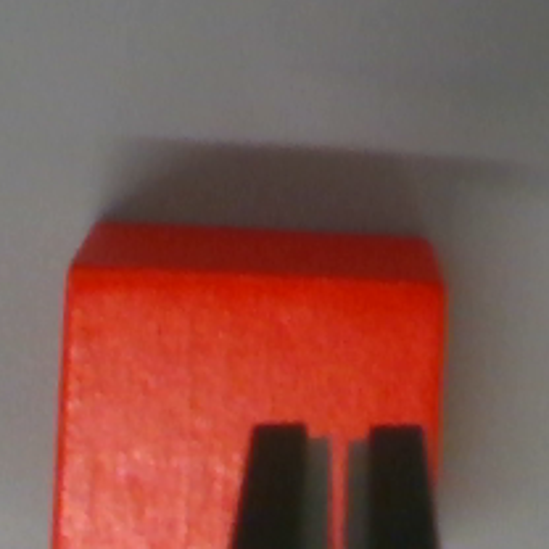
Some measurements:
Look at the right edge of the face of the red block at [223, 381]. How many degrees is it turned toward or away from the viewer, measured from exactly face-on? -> toward by 2 degrees
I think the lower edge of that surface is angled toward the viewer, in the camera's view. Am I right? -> no
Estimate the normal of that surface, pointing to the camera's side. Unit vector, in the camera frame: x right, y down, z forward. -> (-0.01, 0.20, -0.98)
